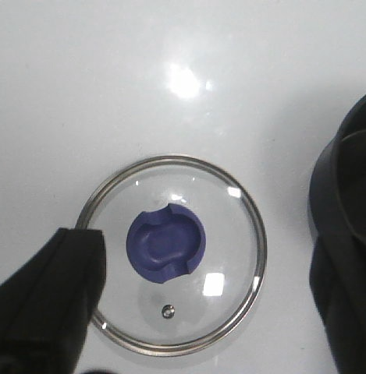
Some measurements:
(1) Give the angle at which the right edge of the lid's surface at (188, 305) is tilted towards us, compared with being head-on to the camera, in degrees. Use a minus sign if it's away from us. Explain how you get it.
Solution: Normal (right, down, forward): x=-0.05, y=-0.22, z=-0.97
Result: 2
